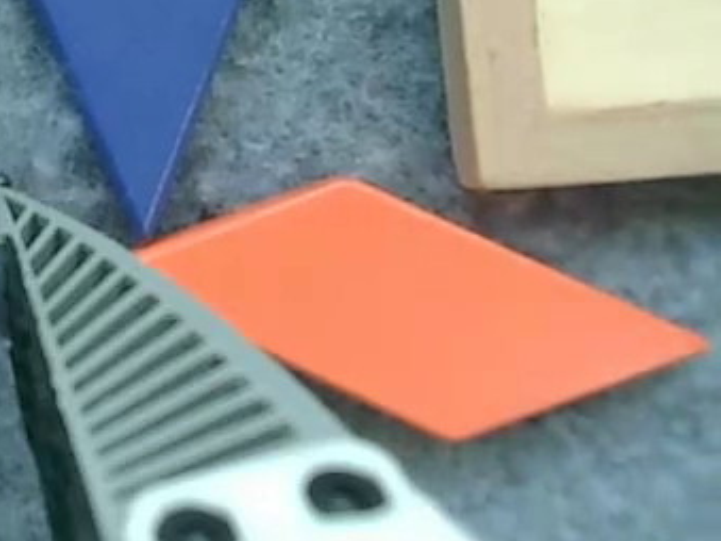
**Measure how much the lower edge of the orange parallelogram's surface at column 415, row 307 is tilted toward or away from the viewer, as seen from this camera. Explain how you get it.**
Normal (right, down, forward): (0.21, 0.11, -0.97)
Result: 8 degrees away from the viewer

